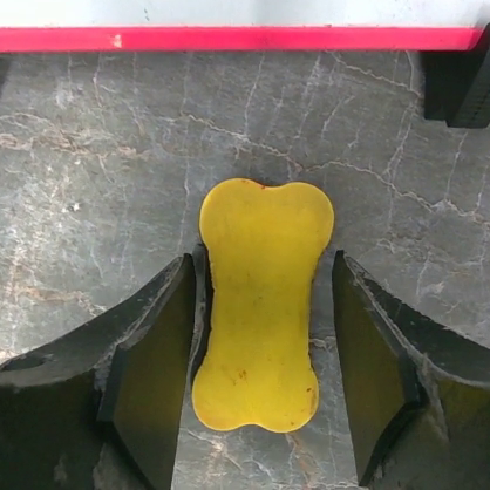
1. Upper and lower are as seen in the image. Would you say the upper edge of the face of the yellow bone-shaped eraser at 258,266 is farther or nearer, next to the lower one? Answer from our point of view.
Nearer
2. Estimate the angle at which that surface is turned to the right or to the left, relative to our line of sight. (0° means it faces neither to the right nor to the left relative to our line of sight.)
3 deg to the right
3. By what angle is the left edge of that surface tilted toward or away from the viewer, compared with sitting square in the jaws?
4 deg toward the viewer
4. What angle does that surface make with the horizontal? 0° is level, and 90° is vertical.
5 deg
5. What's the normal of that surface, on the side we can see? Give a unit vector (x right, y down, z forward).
[0.02, 0.22, -0.98]
